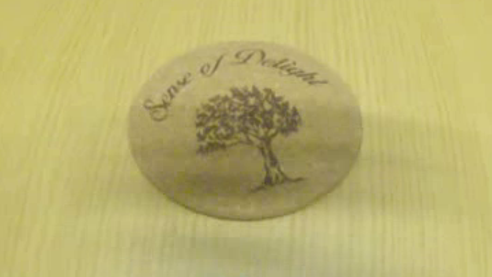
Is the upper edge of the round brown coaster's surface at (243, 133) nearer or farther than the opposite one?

farther

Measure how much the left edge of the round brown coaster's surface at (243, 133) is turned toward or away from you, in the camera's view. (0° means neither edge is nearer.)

toward me by 1°

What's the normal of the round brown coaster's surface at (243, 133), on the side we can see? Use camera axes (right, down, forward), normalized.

(0.01, -0.59, -0.81)

